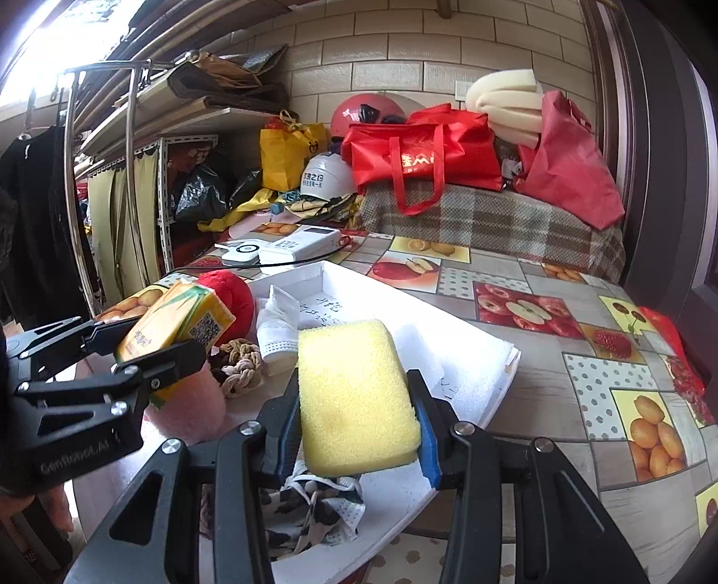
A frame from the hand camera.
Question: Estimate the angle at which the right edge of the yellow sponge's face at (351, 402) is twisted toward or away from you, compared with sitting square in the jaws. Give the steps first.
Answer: Normal (right, down, forward): x=-0.10, y=-0.66, z=-0.74
Line between the fingertips: x=1.00, y=0.00, z=0.01
Result: 6 degrees toward me

